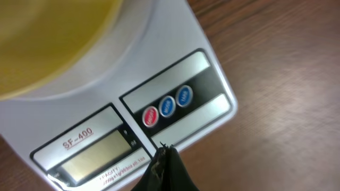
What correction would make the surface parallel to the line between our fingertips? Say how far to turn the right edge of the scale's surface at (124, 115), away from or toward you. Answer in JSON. {"turn": "toward", "degrees": 9}
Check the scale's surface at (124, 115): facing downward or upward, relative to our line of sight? down
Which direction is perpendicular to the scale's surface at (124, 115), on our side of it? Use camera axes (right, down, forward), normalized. (0.16, 0.22, -0.96)
